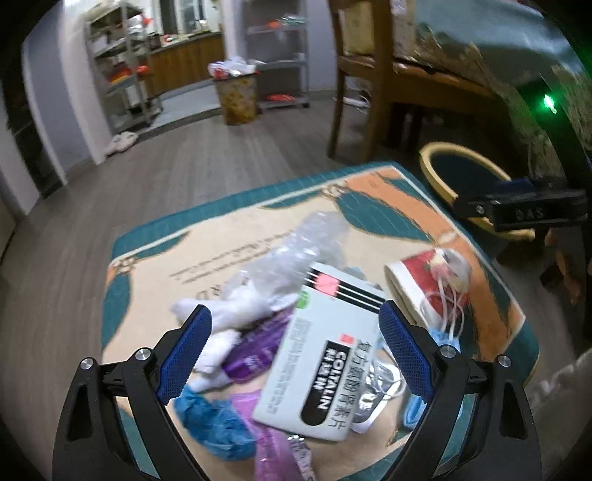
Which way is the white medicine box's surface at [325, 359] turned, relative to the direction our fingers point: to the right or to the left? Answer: Right
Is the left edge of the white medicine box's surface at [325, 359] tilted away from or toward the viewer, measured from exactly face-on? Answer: Toward
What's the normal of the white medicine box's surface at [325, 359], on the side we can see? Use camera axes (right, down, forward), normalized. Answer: [0.21, -0.43, -0.88]
